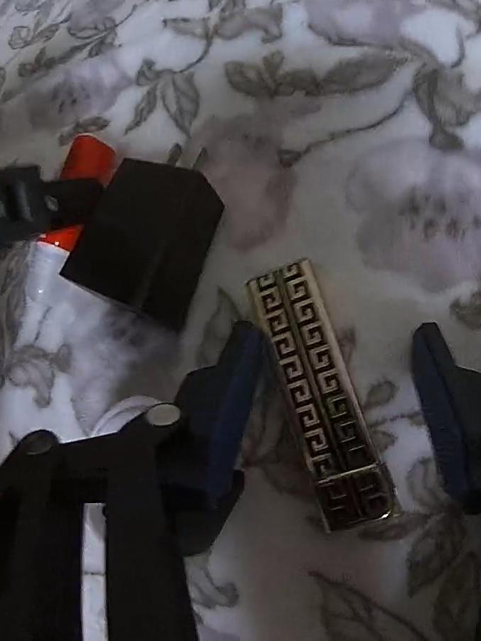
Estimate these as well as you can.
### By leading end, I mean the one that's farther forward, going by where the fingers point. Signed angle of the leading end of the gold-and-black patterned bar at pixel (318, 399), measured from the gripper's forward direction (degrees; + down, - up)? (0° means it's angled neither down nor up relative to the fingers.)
-45

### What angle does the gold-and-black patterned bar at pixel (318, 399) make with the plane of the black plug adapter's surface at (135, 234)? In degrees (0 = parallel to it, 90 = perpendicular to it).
1°

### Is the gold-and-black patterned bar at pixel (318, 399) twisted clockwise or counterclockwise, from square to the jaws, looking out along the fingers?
Counterclockwise

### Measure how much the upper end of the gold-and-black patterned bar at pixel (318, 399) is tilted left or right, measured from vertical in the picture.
Left by 17°

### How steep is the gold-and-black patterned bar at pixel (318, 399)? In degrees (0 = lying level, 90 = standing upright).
1°

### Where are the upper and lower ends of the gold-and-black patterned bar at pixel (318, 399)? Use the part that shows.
(279, 266) and (362, 528)

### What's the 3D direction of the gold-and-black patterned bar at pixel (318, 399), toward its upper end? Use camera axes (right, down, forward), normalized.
x=-0.21, y=-0.92, z=0.32

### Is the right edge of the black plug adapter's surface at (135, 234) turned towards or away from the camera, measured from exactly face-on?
Towards

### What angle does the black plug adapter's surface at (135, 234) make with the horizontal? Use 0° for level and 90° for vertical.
5°

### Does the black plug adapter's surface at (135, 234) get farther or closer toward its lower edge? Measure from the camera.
Closer

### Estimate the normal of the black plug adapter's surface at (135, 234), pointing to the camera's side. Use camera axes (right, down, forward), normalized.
x=-0.31, y=-0.26, z=-0.92

